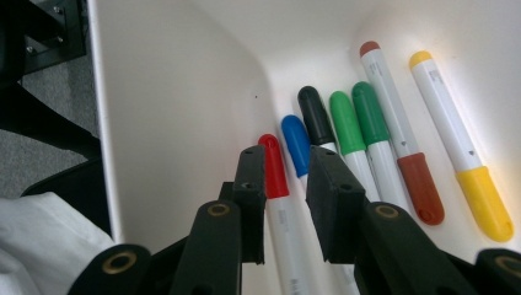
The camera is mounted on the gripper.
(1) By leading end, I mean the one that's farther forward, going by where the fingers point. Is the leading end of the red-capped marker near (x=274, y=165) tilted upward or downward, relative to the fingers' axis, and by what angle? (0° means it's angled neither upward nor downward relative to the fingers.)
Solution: 54 degrees up.
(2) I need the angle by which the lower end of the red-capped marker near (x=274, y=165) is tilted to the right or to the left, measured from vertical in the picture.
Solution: 7 degrees right.
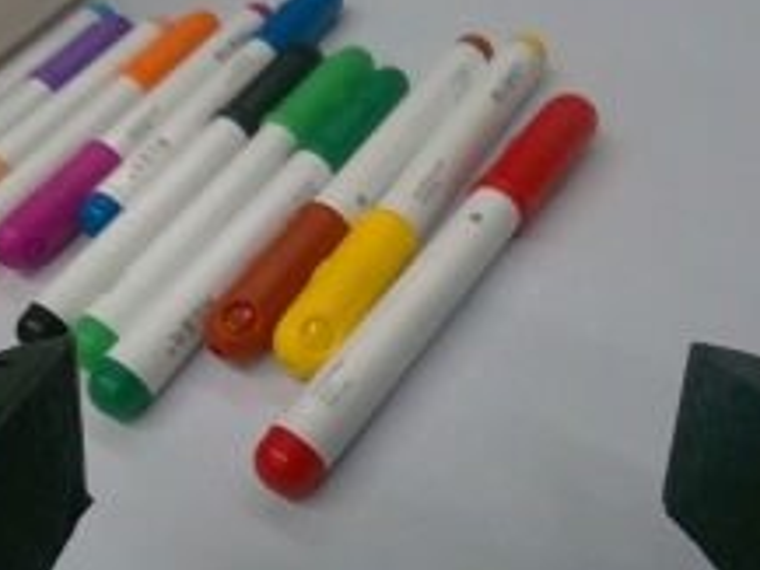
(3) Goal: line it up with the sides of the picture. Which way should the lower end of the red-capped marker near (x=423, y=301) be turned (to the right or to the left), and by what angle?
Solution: Turn it 40 degrees right.
